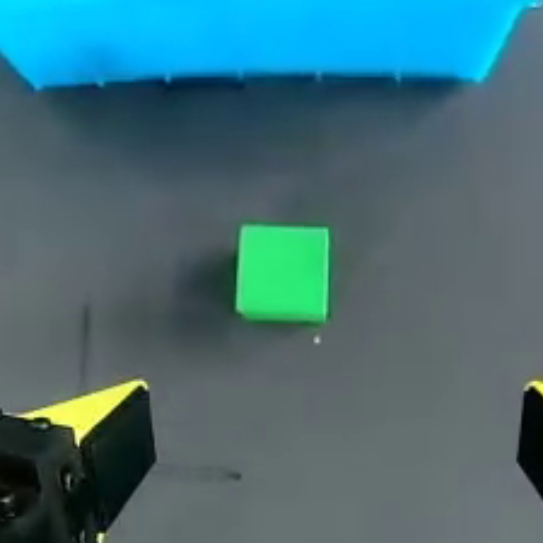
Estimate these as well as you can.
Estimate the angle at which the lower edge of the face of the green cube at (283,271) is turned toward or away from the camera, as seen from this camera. toward the camera by 9°
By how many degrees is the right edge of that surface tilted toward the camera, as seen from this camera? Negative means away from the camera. 1
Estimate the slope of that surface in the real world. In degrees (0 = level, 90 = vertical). 6°
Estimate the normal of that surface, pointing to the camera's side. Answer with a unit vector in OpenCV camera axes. x=-0.03, y=-0.15, z=-0.99
